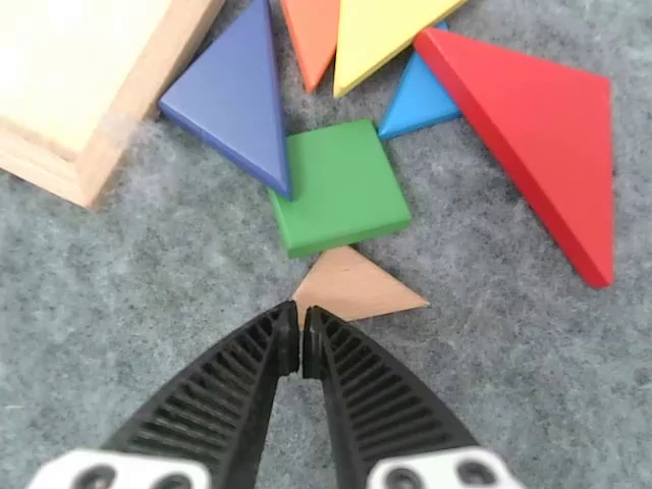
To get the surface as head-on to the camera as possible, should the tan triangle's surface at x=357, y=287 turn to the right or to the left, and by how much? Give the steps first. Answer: Normal (right, down, forward): (0.11, -0.10, -0.99)
Result: Turn it 10 degrees left
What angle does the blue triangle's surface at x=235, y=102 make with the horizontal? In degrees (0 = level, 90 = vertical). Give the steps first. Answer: Normal (right, down, forward): (-0.07, -0.27, -0.96)
Up: (0.10, -0.08, -0.99)
Result: 15 degrees
